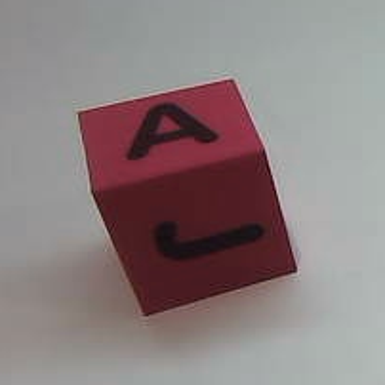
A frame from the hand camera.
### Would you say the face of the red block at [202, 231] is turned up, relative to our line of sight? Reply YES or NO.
NO

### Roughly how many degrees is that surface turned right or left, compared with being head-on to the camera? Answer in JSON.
{"direction": "right", "degrees": 11}

